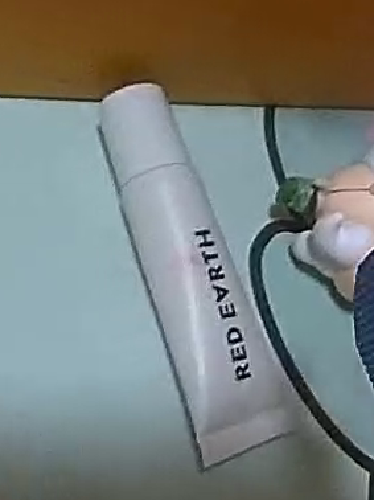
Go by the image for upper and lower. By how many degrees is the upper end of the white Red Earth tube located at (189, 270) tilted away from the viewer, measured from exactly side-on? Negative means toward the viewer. 10
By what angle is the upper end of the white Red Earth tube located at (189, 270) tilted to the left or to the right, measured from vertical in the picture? Left by 19 degrees
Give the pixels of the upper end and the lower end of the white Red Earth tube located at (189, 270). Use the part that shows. (126, 86) and (252, 453)
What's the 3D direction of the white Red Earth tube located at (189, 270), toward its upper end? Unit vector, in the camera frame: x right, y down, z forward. x=-0.32, y=-0.93, z=0.18
